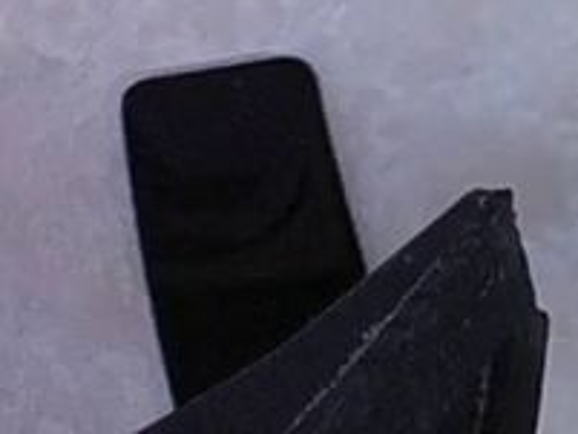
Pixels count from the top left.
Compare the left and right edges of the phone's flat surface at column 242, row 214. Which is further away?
left

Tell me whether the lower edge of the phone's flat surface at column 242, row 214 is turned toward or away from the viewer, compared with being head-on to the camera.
toward

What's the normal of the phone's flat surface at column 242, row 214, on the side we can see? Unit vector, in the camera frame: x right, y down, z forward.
x=-0.15, y=-0.37, z=-0.92

